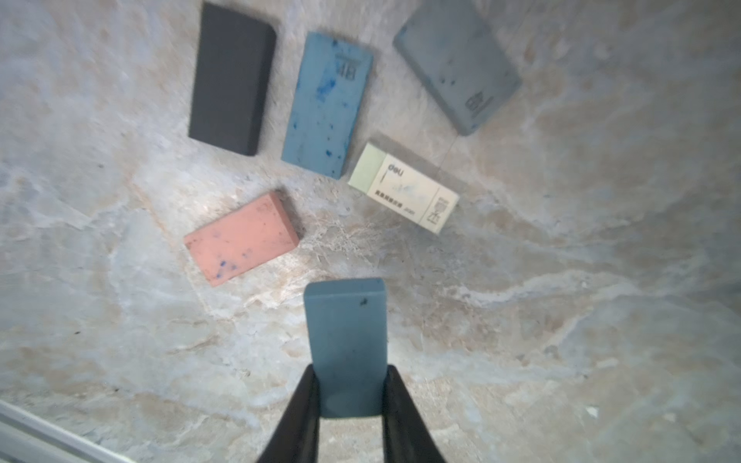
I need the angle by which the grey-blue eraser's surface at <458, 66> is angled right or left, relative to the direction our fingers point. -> Left by 2°.
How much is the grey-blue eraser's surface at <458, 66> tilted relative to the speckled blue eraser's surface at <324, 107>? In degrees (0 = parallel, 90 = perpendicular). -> 0°.
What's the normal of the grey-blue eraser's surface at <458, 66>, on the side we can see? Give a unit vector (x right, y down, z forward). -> [0.03, 0.26, -0.97]
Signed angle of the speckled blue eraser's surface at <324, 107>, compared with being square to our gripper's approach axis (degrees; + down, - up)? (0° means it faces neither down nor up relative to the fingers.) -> -12
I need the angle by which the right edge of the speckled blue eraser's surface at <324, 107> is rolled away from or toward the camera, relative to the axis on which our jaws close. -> Toward the camera by 2°.
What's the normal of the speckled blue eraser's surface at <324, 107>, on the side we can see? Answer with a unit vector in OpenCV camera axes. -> [0.02, 0.26, -0.97]
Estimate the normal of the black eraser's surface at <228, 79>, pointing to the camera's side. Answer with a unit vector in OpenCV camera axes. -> [0.06, 0.27, -0.96]
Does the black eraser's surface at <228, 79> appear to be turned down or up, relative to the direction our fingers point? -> Up.
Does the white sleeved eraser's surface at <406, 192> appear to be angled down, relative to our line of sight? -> Yes.
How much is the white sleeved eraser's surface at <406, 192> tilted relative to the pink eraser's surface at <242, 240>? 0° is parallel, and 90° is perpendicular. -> 2°.
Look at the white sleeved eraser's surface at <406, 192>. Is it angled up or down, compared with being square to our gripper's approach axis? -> Up.
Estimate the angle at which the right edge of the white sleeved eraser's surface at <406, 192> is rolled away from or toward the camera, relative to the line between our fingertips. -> Toward the camera by 3°.
